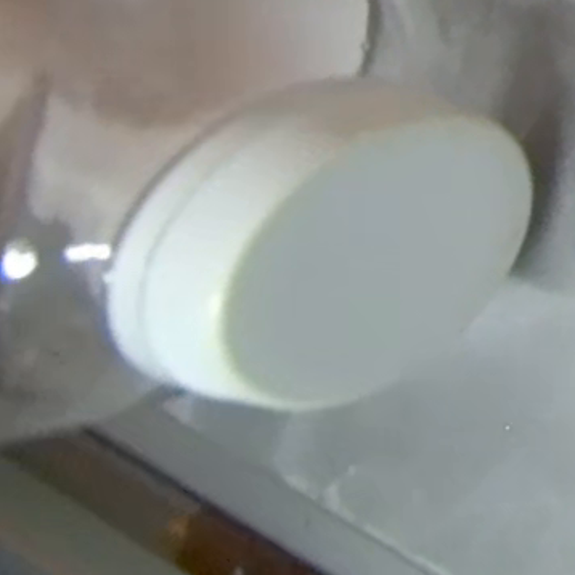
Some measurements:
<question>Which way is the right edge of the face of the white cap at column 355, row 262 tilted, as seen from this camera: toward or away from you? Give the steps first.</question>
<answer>Normal (right, down, forward): [0.55, 0.32, -0.77]
Result: away</answer>
